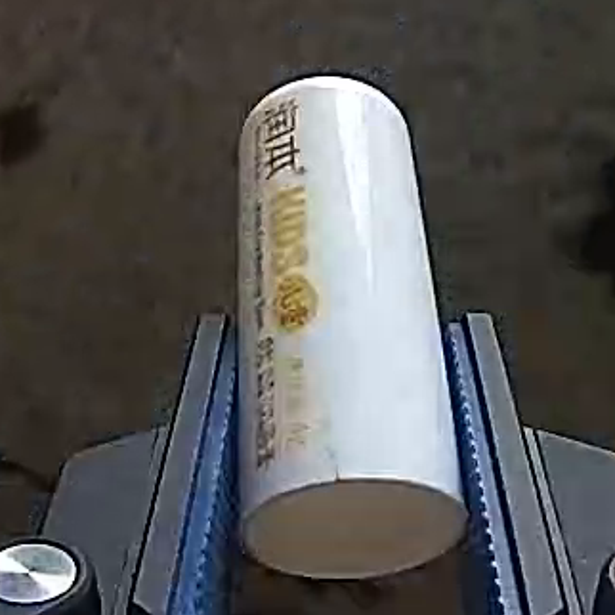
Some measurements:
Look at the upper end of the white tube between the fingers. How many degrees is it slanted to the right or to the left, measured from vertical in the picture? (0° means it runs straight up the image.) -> To the left by 5 degrees.
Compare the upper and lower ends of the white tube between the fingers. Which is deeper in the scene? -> The upper end.
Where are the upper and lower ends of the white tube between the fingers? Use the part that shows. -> (317, 77) and (359, 578)
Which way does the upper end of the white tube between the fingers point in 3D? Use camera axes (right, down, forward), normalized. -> (-0.05, -0.79, 0.62)
